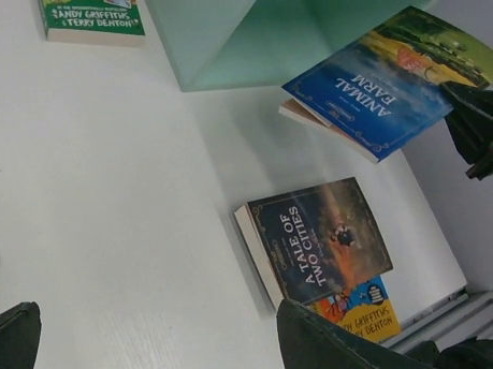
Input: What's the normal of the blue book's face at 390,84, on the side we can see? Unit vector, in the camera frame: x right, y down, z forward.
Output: [0.11, -0.57, -0.82]
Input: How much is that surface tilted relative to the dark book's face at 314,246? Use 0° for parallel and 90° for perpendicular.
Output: 28°.
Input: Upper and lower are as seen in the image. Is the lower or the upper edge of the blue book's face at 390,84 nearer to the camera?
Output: The lower edge.
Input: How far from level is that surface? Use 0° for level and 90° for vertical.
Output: 28°.
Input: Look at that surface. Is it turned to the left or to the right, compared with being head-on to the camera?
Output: To the right.
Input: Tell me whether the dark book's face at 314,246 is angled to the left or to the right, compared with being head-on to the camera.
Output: To the right.
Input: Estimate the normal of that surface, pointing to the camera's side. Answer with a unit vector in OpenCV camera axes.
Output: [0.56, -0.39, -0.73]
